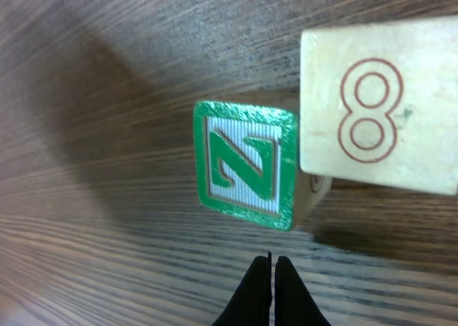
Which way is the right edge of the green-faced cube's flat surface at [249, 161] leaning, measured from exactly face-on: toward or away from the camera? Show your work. Normal (right, down, forward): [-0.61, 0.31, -0.73]
Result: toward
